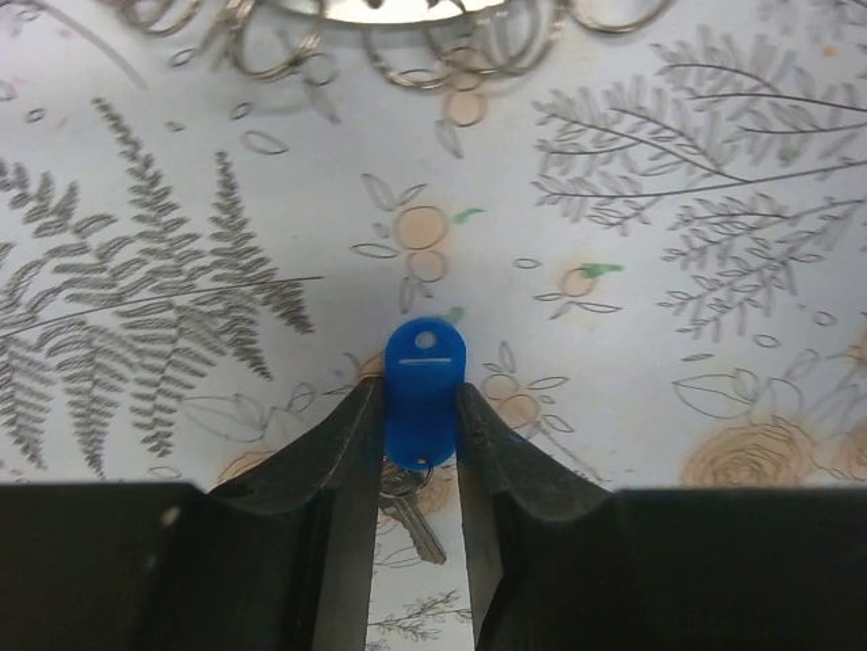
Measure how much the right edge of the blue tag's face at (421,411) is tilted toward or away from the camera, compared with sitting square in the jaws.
2° away from the camera.
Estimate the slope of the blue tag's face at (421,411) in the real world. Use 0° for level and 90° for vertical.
4°.
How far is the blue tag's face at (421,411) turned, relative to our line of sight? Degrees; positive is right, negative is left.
2
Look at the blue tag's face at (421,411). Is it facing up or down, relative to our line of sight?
Down.
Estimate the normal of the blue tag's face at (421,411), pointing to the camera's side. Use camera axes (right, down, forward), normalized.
x=0.04, y=0.36, z=-0.93
